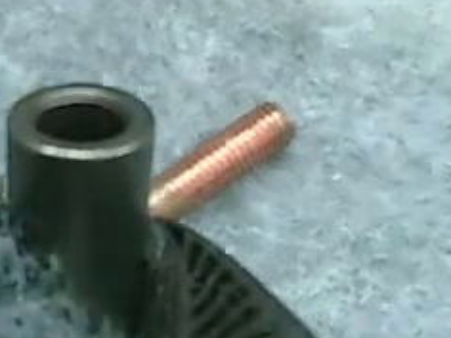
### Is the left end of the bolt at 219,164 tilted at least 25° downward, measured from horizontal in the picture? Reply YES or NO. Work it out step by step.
Ends: left 152,213; right 286,114
Result: YES

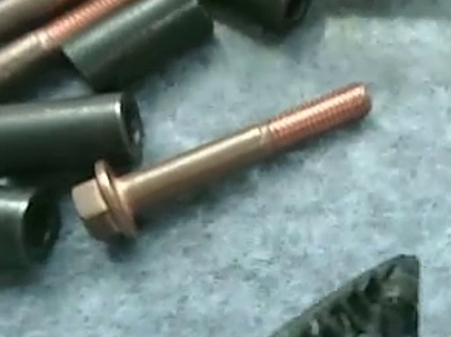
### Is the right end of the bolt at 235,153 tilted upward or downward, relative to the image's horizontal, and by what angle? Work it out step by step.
Ends: right 370,95; left 81,219
Result: Upward by 23°.

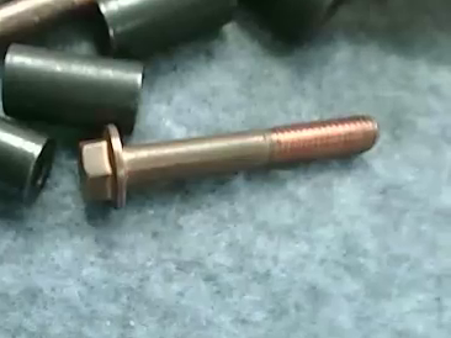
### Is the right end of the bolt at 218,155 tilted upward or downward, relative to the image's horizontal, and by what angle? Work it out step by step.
Ends: right 377,133; left 81,174
Result: Upward by 8°.

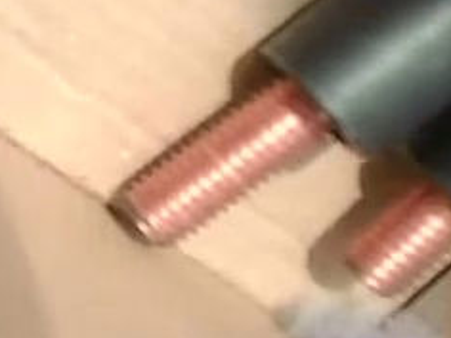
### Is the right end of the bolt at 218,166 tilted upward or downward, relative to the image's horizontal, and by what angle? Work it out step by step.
Ends: right 315,102; left 126,227
Result: Upward by 33°.

